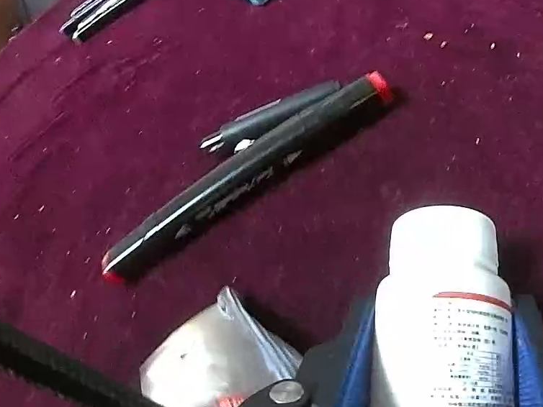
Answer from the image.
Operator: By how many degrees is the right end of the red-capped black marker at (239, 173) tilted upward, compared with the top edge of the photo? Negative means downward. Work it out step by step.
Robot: Ends: right (383, 77); left (106, 279)
Result: 36
